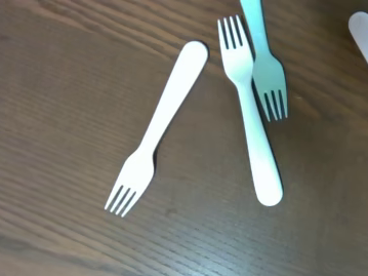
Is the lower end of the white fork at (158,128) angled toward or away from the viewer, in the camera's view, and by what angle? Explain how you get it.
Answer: Ends: lower (116,214); upper (200,42)
Axis, upper to lower (right, down, forward): [-0.44, 0.90, -0.04]
Result: toward by 2°
